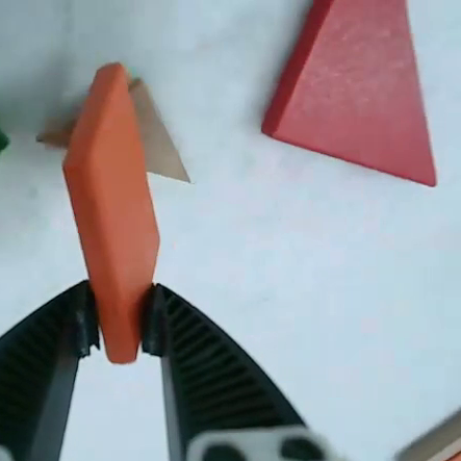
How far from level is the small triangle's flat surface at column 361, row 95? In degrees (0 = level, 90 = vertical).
2°.
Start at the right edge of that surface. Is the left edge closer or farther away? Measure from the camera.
Closer.
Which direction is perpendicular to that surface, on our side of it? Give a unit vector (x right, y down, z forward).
x=0.35, y=0.33, z=-0.88
